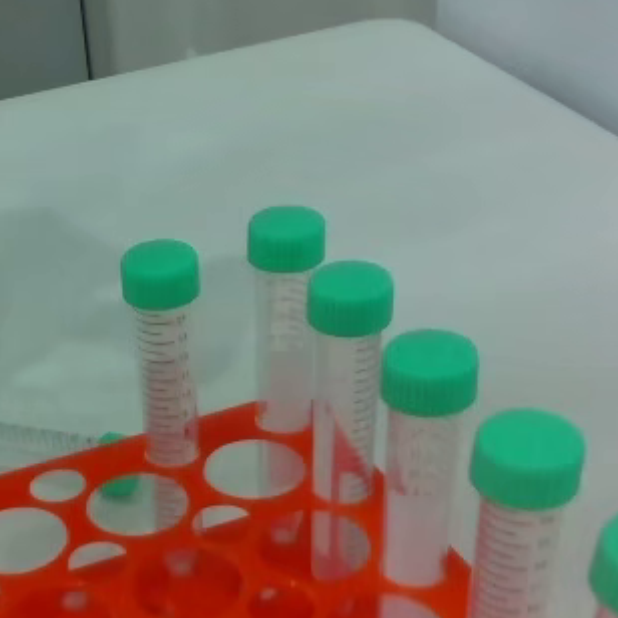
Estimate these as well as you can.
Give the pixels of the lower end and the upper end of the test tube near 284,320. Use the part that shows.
284,432 and 285,207
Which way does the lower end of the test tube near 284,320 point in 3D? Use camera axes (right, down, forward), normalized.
(-0.01, 0.88, 0.48)
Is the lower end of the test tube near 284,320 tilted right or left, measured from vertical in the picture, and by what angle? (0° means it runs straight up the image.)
0°
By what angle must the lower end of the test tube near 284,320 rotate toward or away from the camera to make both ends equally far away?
turn it toward the camera by 30°
